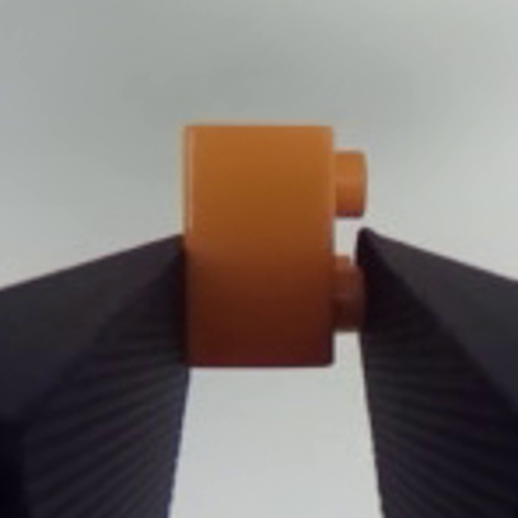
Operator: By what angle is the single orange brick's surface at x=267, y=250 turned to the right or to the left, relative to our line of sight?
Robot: 0°.
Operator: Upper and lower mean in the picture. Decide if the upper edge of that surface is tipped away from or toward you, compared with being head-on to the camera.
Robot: Toward.
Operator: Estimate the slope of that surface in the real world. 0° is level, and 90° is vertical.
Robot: 20°.
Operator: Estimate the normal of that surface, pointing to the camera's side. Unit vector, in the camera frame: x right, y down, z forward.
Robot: (-0.02, 0.16, -0.99)
